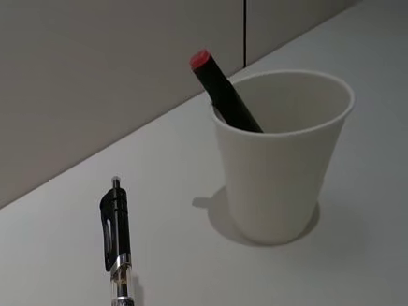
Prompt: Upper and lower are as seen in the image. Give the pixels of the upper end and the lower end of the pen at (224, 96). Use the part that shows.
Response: (194, 55) and (253, 137)

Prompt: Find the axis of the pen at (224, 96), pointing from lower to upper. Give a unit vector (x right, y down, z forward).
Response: [-0.56, -0.69, -0.45]

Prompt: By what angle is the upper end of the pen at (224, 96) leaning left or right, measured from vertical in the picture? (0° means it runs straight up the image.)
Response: 36 deg left

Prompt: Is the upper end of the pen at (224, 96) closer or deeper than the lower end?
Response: Closer

